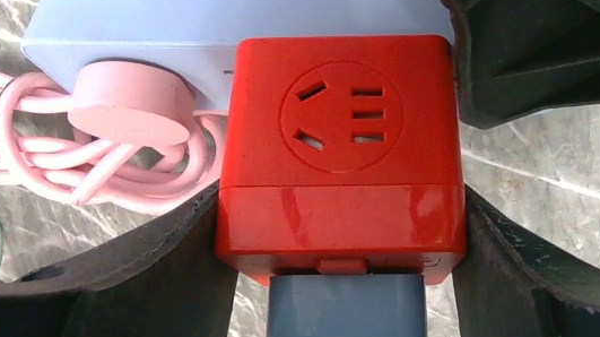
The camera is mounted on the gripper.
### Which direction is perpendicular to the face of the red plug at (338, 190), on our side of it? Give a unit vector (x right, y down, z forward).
(-0.16, -0.27, -0.95)

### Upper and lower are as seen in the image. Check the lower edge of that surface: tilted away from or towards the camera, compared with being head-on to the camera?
towards

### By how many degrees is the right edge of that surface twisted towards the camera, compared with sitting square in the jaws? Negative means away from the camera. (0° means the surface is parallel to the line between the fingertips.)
1

